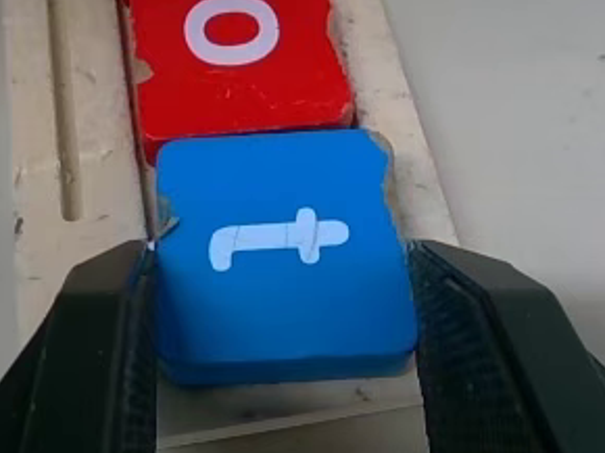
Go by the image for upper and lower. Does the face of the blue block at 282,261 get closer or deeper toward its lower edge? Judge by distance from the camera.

Closer.

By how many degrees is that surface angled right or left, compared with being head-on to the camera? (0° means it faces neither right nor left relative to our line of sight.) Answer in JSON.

{"direction": "right", "degrees": 1}

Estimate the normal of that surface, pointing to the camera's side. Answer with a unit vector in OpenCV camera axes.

[0.04, -0.40, -0.91]

